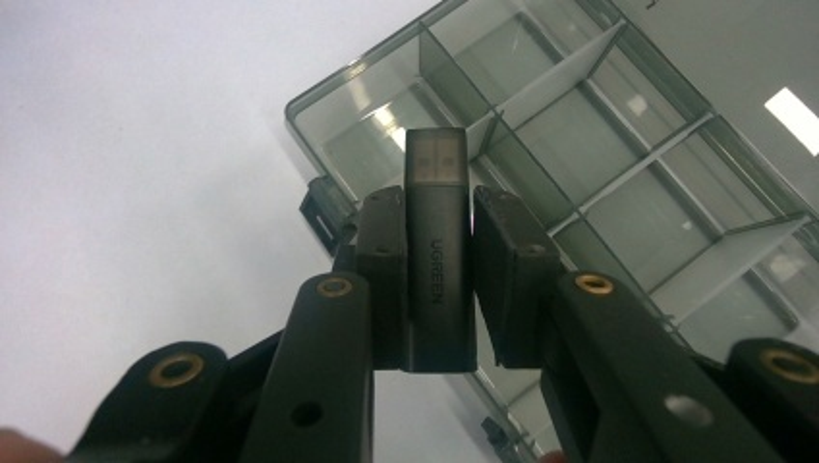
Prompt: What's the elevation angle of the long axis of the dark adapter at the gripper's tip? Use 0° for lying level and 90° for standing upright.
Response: 1 degree.

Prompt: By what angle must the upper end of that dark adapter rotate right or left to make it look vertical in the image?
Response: Turn it 2 degrees right.

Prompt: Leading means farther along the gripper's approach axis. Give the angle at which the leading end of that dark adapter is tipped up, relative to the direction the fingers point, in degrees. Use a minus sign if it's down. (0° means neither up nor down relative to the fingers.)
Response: 61

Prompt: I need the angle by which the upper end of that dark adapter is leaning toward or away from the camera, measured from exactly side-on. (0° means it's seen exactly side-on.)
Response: 10 degrees away from the camera.

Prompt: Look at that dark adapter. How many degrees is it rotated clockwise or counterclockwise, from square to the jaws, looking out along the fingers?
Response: 1 degree counterclockwise.

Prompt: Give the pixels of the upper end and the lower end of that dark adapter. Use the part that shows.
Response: (435, 128) and (443, 371)

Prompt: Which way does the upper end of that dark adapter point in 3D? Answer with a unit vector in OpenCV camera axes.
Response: (-0.02, -0.98, 0.20)

